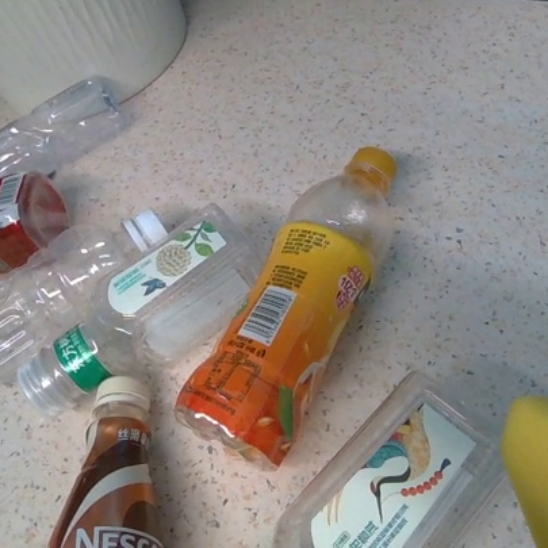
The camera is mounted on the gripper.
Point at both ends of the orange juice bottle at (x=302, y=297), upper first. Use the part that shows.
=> (x=380, y=149) and (x=222, y=448)
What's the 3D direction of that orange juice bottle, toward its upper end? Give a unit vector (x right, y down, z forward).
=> [0.45, -0.79, 0.41]
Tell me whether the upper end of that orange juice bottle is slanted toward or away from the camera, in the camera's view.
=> Away
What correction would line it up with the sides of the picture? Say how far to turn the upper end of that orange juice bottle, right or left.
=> Turn it left by 28°
